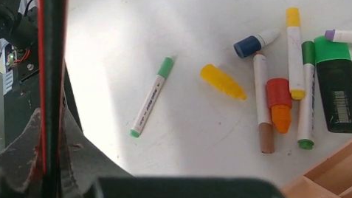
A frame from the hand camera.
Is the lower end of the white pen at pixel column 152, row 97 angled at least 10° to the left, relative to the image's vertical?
yes

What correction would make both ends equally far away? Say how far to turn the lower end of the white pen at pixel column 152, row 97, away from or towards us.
turn it 18° away from us

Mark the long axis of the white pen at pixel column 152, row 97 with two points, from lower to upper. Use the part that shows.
column 133, row 136 and column 170, row 57

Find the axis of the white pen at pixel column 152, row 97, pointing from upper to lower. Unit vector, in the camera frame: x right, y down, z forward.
(-0.38, 0.87, -0.32)

